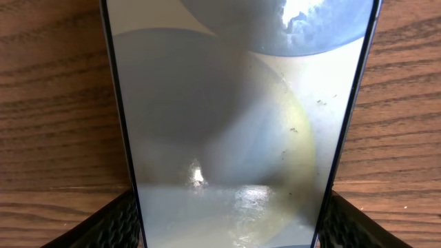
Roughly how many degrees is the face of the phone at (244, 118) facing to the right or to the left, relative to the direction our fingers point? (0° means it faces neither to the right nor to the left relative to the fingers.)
Left by 1 degree
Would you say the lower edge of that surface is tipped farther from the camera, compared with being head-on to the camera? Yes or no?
Yes
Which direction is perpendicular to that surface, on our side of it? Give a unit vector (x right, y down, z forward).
x=-0.03, y=0.38, z=-0.92
